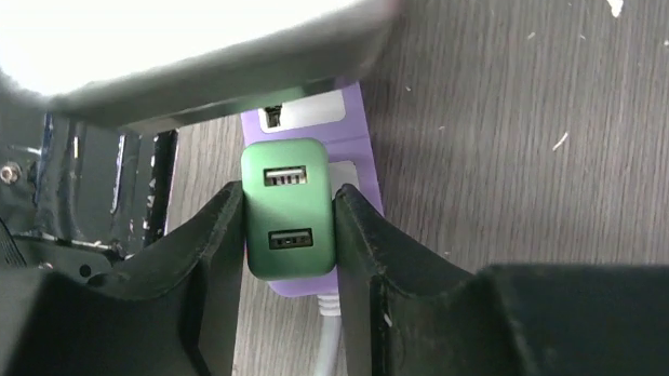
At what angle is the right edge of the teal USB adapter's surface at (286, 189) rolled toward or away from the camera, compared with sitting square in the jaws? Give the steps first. Normal (right, down, forward): [0.05, -0.02, -1.00]
Line between the fingertips: [1.00, -0.01, 0.08]
Result: toward the camera by 2°
